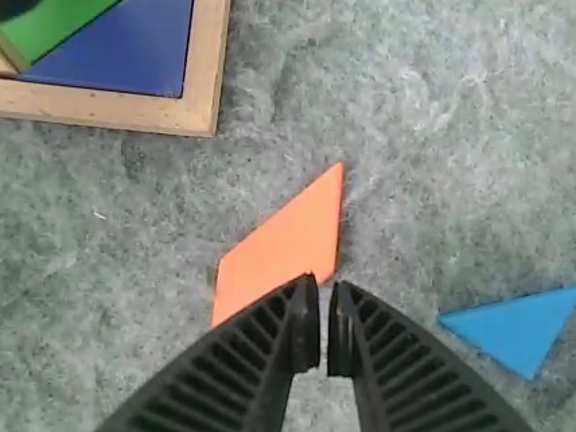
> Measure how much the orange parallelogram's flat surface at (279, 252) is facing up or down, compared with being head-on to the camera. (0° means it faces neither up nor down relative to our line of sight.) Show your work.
Normal (right, down, forward): [-0.09, -0.16, -0.98]
Result: 6 degrees up
